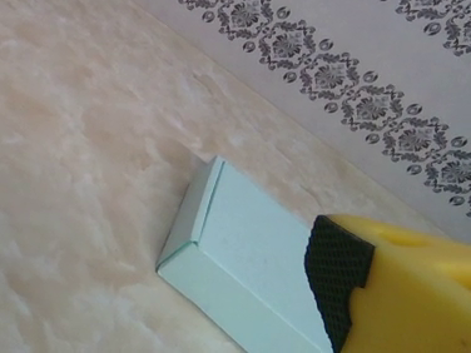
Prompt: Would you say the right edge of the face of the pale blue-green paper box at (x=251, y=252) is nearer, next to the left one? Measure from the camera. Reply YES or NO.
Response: NO

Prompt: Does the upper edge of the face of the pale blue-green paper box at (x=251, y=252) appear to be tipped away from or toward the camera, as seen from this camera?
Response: Away

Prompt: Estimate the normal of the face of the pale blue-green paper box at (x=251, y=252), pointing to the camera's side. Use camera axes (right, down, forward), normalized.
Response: (0.64, -0.55, -0.54)

